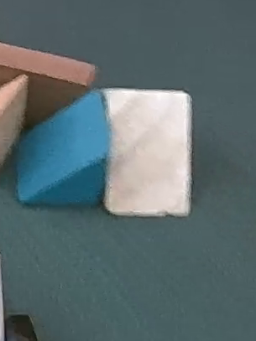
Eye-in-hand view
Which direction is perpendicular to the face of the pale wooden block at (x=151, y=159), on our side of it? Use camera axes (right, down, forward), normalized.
(0.25, 0.06, -0.97)
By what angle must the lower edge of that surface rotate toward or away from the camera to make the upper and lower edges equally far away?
Turn it toward the camera by 3°.
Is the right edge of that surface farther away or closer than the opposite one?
Farther away.
